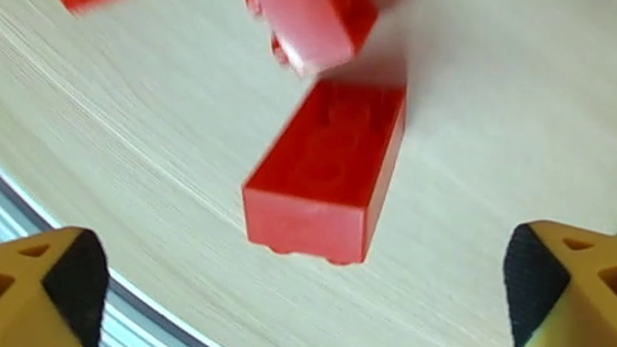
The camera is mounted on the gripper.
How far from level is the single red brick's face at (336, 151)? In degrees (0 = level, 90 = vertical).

90 degrees.

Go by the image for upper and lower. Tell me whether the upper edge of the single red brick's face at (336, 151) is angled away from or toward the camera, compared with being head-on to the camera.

Away.

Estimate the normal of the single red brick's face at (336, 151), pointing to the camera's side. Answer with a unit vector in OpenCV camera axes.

[0.00, -0.81, -0.59]

